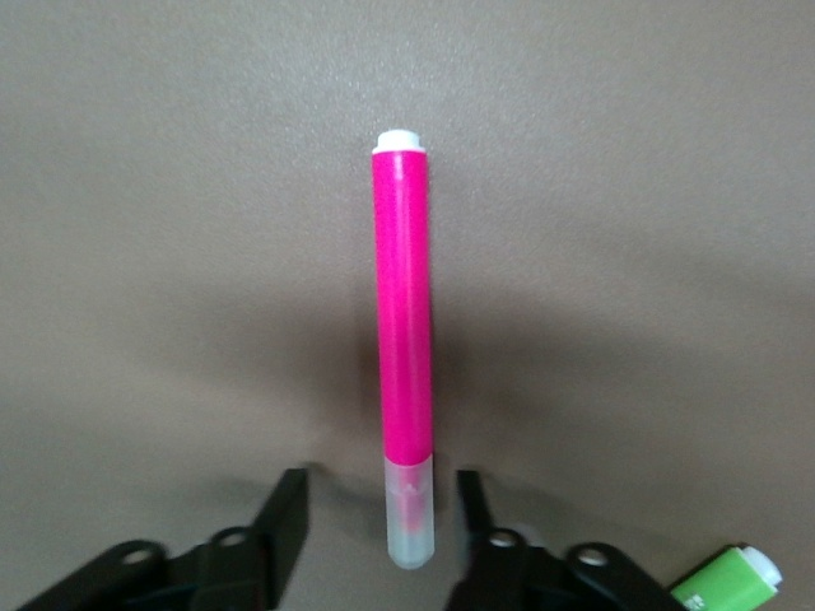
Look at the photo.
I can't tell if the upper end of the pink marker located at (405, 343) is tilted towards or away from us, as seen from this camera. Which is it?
towards

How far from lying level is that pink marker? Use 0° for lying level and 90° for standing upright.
3°

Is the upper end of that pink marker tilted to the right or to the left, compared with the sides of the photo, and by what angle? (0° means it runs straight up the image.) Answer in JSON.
{"direction": "left", "degrees": 2}

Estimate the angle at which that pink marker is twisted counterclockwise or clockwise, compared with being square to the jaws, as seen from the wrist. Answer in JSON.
{"direction": "none", "degrees": 0}

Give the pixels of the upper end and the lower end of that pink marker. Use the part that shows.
(399, 130) and (412, 568)

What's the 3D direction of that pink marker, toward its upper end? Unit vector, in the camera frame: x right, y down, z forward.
[-0.03, -0.98, -0.21]

